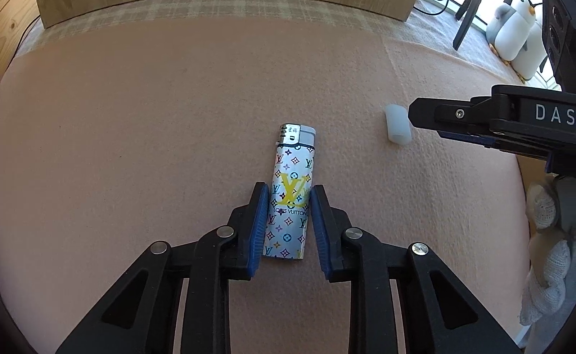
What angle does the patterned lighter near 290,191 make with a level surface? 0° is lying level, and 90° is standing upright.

0 deg

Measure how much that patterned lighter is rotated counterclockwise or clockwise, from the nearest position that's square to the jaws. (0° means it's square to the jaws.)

9 deg CW

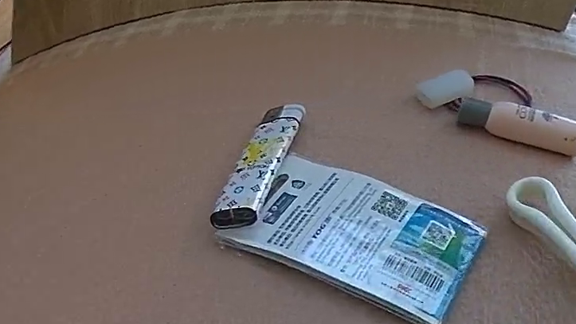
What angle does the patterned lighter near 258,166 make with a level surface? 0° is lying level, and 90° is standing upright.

3 deg

